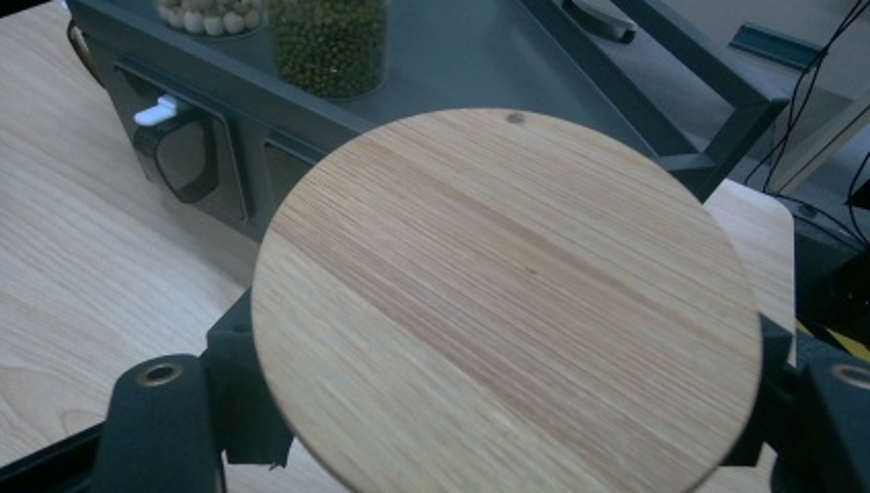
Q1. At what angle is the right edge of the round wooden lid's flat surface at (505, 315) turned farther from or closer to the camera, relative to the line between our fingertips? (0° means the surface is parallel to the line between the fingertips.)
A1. 0 degrees

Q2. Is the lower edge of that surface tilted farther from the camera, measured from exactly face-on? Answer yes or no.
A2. no

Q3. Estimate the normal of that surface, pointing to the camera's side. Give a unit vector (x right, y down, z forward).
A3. (0.01, -0.57, -0.82)

